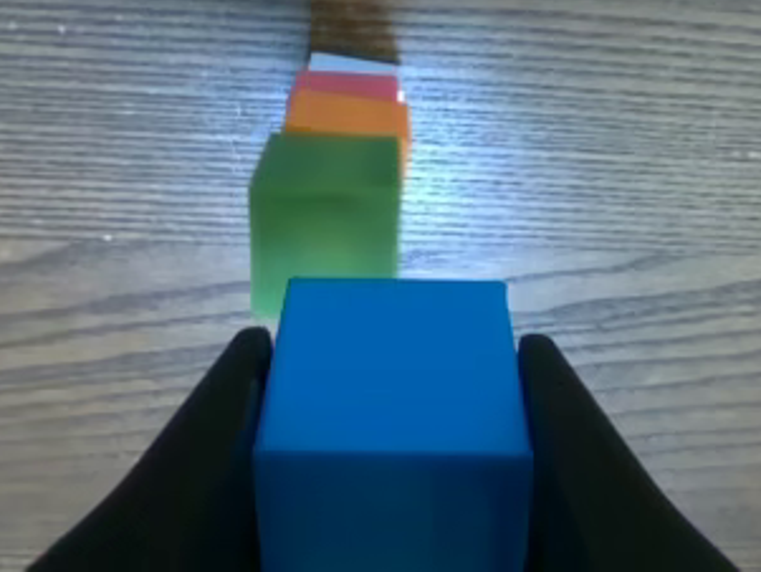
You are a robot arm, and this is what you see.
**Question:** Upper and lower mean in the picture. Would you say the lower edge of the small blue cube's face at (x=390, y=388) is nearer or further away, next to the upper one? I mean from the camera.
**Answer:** Nearer.

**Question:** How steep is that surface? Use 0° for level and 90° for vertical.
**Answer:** 81°.

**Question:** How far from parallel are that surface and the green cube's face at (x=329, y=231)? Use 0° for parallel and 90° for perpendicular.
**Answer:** 75°.

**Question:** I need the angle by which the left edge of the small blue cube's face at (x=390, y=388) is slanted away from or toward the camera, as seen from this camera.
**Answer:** 1° toward the camera.

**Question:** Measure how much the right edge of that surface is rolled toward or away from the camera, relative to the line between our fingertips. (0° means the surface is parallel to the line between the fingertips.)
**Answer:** 0°.

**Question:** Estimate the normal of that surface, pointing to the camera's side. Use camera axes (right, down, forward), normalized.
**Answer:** x=0.01, y=-0.79, z=-0.61

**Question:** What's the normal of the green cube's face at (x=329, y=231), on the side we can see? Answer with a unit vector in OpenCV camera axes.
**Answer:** x=0.04, y=0.38, z=-0.92

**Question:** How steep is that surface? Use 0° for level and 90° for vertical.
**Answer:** 6°.

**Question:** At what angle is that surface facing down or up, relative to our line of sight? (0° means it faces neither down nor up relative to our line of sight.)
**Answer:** 19° down.

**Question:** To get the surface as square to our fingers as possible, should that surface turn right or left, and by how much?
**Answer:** Turn it 4° left.

